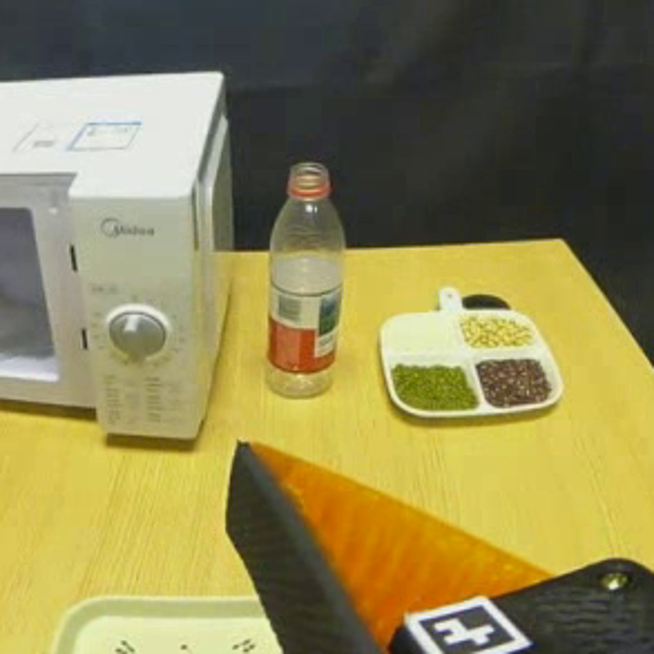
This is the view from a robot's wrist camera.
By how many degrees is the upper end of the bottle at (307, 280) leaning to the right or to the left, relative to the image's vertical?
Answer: 3° right
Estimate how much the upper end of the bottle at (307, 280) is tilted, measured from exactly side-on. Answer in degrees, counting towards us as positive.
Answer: 26
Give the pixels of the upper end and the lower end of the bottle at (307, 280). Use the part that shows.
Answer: (310, 161) and (296, 398)
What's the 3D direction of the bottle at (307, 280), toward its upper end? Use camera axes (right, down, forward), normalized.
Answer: [0.06, -0.88, -0.48]
